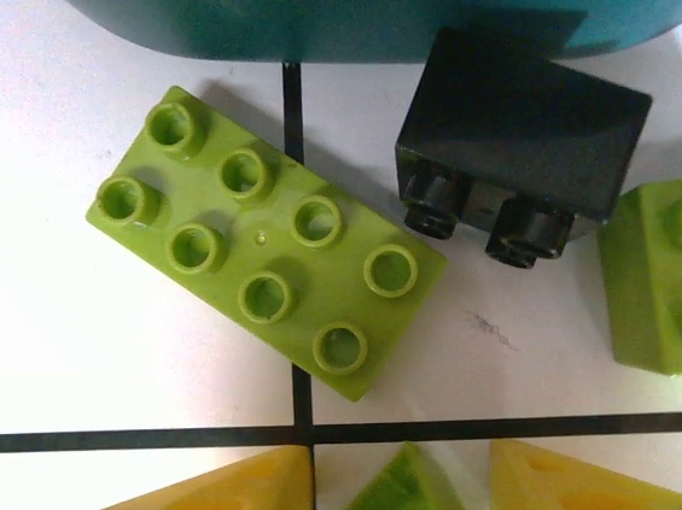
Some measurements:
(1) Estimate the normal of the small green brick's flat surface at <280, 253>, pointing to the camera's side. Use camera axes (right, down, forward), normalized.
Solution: x=-0.16, y=-0.11, z=-0.98
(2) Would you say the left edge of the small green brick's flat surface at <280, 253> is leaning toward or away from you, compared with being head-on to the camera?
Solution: Away from me
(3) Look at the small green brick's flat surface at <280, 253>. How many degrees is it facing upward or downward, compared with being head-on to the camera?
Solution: Upward by 7 deg
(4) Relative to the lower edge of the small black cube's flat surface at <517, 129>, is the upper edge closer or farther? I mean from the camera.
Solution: Farther
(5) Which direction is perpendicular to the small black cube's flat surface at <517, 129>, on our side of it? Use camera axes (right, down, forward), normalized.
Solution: x=-0.17, y=-0.13, z=-0.98
